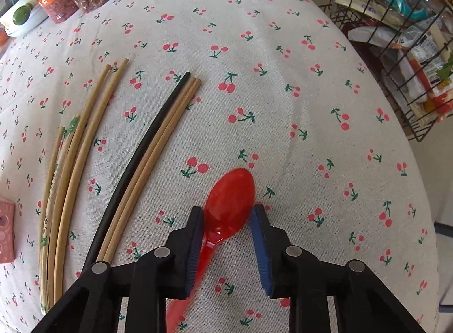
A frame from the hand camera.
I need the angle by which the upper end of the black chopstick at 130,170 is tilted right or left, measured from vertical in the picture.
Right by 27°
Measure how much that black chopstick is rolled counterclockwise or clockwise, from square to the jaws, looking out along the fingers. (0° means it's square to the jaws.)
Clockwise by 29°
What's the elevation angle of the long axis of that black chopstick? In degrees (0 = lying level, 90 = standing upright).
0°
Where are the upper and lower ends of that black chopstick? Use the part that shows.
189,72 and 86,274
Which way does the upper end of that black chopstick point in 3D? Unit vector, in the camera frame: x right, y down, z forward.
[0.45, -0.88, 0.16]
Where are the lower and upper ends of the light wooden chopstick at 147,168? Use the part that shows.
106,261 and 199,79
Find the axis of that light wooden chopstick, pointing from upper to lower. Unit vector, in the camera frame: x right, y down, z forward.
[-0.42, 0.89, -0.18]
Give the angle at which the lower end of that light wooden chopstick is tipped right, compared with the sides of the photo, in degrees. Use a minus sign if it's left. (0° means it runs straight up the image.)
-27
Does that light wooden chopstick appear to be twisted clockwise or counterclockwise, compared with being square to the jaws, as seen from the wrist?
Clockwise
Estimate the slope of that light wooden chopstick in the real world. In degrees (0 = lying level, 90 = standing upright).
1°
